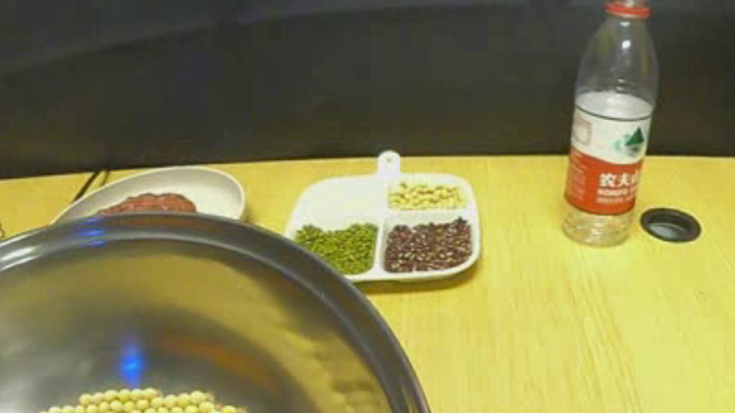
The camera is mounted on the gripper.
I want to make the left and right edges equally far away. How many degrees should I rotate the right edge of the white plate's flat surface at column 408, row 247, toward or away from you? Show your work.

Normal (right, down, forward): (-0.11, -0.84, -0.54)
Result: turn it away from me by 7°

